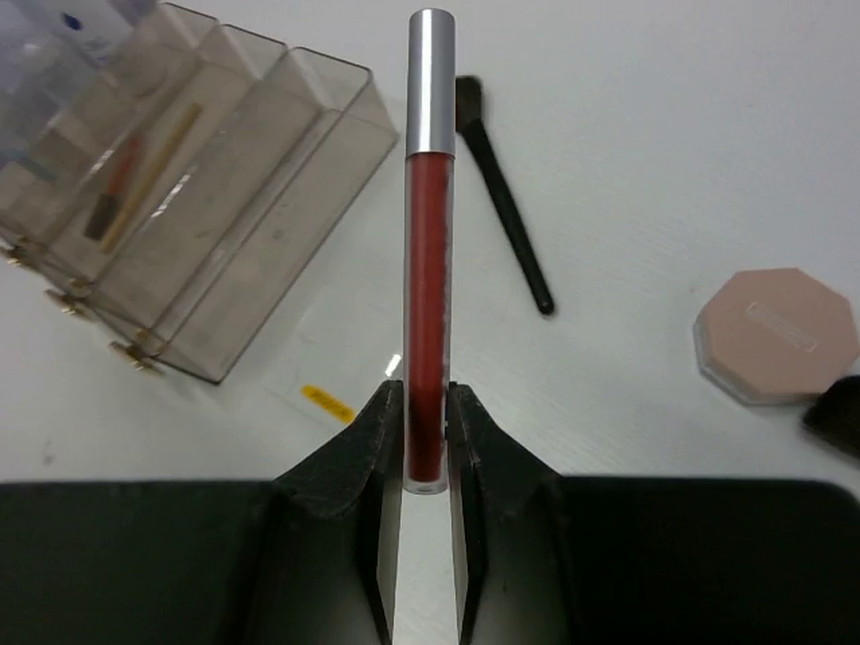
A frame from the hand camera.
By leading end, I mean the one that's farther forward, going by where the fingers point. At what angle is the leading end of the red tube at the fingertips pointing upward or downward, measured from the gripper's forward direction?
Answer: 41° up
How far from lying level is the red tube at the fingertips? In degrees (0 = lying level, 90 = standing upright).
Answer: 21°
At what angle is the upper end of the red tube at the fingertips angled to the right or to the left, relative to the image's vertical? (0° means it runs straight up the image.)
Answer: 1° right
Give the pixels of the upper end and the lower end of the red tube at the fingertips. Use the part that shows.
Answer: (432,9) and (422,493)
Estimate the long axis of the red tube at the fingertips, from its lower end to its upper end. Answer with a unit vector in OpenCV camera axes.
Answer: (0.02, -1.00, 0.00)
